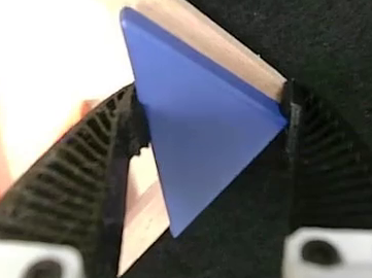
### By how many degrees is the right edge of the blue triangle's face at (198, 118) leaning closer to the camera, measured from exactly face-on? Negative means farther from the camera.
0

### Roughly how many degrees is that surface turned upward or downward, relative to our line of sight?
Downward by 34 degrees.

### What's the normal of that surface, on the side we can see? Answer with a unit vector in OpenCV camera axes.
(-0.03, 0.59, -0.81)

